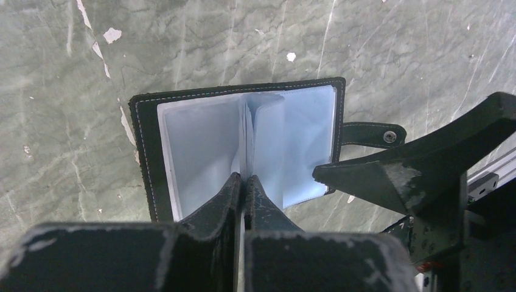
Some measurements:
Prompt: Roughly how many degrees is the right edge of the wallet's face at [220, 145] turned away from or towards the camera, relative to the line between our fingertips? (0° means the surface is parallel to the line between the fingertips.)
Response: Away by 24 deg

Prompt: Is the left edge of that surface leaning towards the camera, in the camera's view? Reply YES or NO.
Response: YES

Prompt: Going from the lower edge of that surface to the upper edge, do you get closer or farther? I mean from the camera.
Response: Closer

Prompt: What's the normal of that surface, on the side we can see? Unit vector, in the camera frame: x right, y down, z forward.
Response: x=0.41, y=0.25, z=-0.88

